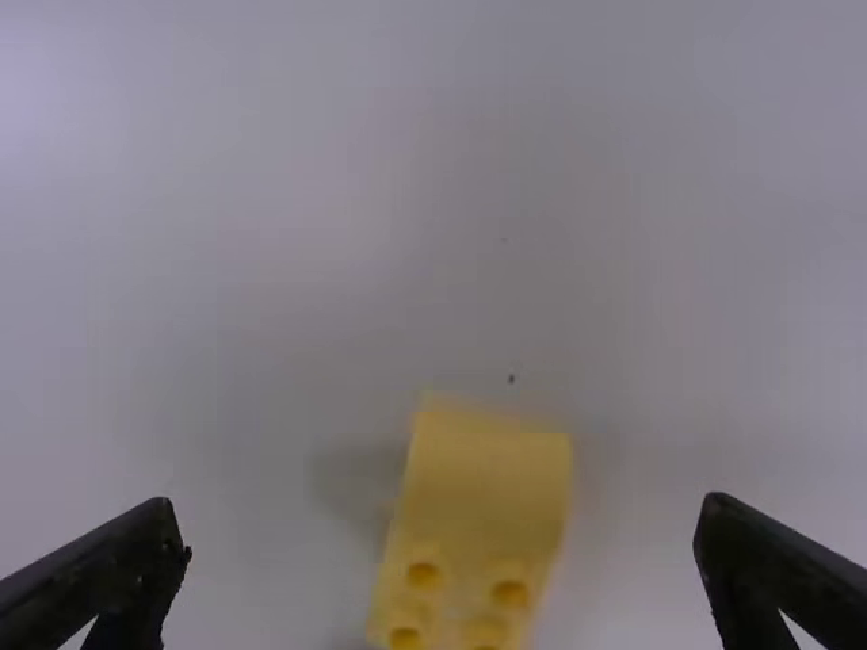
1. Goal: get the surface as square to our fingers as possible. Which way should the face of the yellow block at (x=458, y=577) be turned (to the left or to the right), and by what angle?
Turn it to the right by 1°
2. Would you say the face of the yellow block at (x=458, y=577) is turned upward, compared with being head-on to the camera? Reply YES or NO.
NO
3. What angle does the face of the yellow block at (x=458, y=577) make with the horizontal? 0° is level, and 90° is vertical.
2°
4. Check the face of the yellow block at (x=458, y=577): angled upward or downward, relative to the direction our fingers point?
Upward
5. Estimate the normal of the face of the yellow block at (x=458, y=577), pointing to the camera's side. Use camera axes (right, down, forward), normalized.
x=-0.03, y=0.27, z=-0.96
